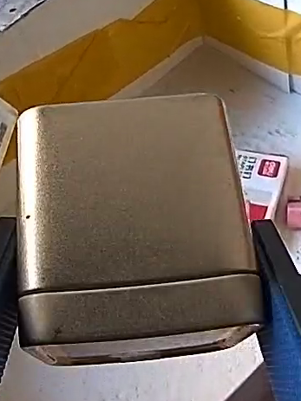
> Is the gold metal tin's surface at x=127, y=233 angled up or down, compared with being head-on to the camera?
up
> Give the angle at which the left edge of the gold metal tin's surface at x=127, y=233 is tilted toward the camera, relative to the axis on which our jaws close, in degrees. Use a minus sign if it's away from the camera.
-1
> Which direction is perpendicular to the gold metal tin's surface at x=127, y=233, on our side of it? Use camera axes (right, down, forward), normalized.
[0.02, -0.39, -0.92]
